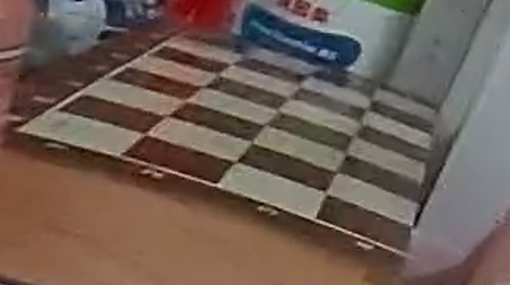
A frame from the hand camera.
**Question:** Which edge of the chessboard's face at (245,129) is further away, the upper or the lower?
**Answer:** The upper edge

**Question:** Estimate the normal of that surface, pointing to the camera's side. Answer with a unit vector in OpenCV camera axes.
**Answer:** [0.30, -0.91, -0.27]

